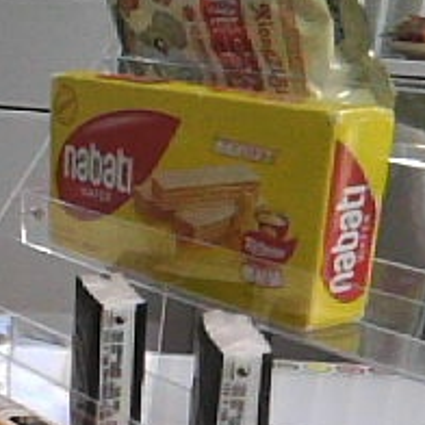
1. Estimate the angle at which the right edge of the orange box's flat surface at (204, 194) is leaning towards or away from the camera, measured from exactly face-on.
Towards by 46 degrees
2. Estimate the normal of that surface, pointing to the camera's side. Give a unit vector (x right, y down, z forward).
(-0.72, 0.07, -0.69)
